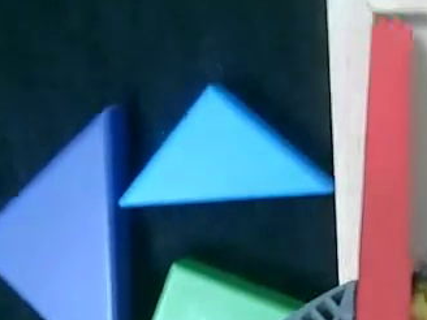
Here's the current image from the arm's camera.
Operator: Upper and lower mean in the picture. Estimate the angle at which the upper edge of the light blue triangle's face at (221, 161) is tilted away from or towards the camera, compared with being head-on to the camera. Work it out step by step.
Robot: Normal (right, down, forward): [-0.30, 0.26, -0.92]
Result: 16° towards
